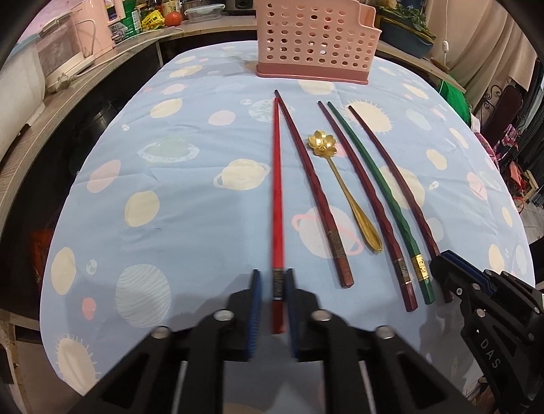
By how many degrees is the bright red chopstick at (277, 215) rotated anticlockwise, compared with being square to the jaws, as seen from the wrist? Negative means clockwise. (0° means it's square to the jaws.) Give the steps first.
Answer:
Ends: upper (275, 98); lower (278, 333)
Axis, lower to upper (right, down, forward): [0.01, -0.85, 0.52]
Fingers: [-0.01, -0.20, 0.98]
Result: 0
